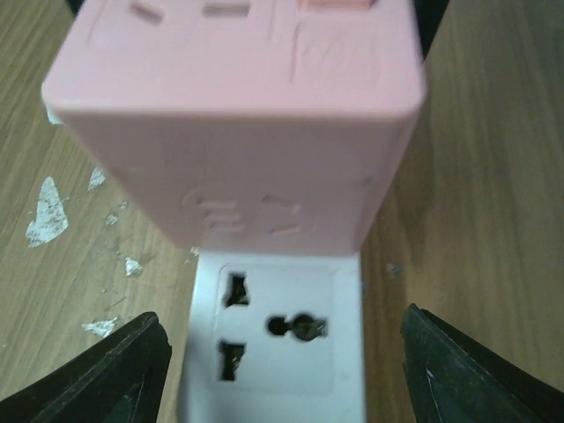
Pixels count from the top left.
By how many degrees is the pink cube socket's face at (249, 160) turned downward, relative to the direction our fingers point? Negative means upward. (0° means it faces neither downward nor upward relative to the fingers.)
37
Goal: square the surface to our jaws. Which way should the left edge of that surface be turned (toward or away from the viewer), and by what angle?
Turn it 4 degrees toward the viewer.
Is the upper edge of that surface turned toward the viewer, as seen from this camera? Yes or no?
Yes.
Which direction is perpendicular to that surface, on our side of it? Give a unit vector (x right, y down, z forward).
(-0.06, 0.89, -0.45)
